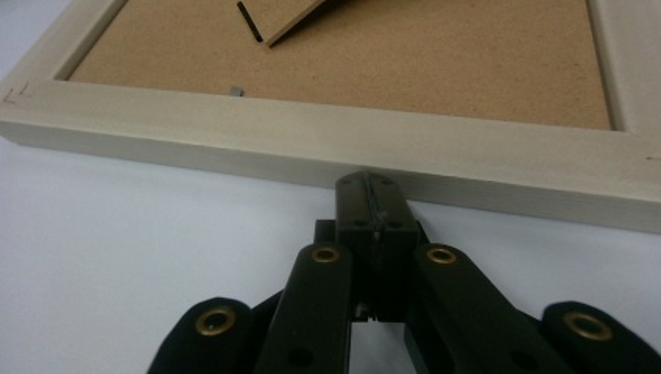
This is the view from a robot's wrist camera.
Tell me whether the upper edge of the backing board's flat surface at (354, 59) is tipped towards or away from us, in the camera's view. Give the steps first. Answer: Normal (right, down, forward): (-0.09, -0.46, -0.88)
Result: Away from us
